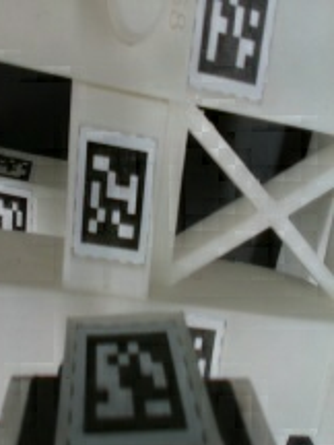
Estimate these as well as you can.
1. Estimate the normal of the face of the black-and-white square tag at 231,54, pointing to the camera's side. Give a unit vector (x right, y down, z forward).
(0.28, 0.32, -0.90)
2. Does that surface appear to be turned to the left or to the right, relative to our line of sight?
right
